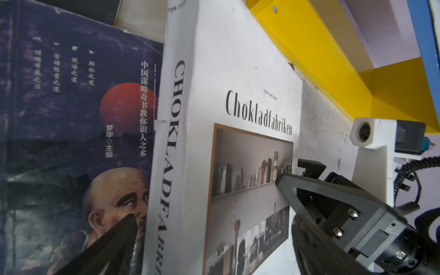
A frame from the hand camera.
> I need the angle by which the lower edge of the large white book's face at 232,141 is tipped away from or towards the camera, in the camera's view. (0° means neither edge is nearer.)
6° away
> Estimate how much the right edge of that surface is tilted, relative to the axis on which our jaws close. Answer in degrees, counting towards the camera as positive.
-43
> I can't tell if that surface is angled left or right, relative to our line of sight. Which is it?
Right
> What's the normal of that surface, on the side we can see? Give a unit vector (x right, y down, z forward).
[0.70, 0.05, -0.71]
